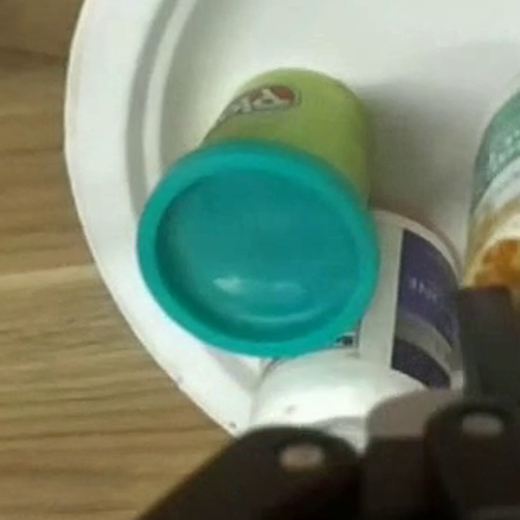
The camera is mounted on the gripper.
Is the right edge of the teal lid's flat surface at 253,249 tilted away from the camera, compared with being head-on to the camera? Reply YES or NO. NO
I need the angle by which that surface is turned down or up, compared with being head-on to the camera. 35 deg down
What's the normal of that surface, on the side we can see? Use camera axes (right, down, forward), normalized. x=-0.19, y=0.57, z=-0.80
